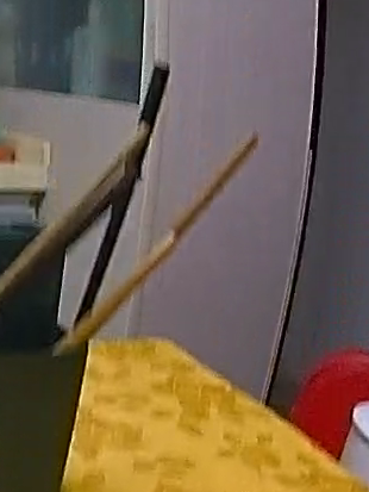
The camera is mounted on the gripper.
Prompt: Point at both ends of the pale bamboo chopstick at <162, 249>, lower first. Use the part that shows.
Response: <62, 359> and <258, 136>

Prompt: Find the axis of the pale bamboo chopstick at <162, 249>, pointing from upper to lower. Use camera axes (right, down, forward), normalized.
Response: x=-0.67, y=0.73, z=-0.14

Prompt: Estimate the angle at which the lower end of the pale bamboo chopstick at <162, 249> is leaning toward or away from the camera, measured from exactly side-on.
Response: Toward by 7 degrees

